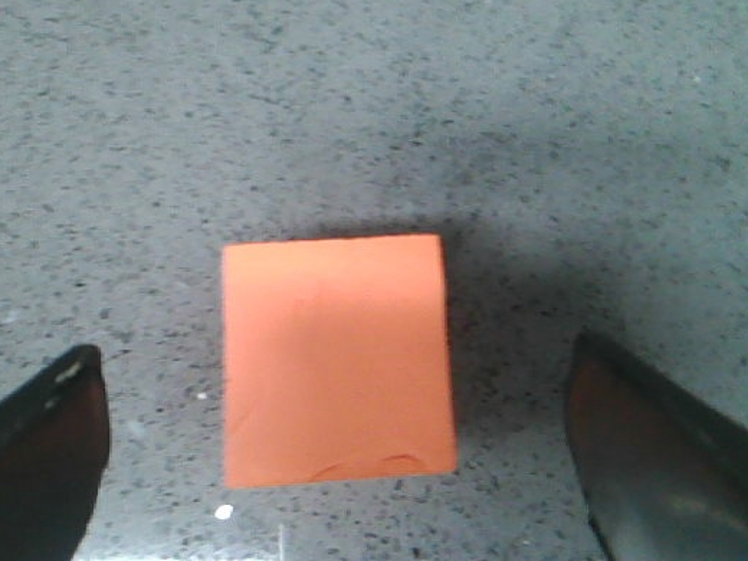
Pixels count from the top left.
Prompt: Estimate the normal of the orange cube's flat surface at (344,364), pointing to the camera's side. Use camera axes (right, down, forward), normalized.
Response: [0.08, -0.15, -0.99]

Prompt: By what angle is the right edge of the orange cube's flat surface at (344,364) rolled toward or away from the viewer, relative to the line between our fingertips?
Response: 3 degrees away from the viewer

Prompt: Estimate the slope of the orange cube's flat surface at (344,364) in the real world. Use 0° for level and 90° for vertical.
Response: 0 degrees

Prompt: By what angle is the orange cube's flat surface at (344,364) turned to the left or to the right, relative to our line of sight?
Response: 2 degrees to the right

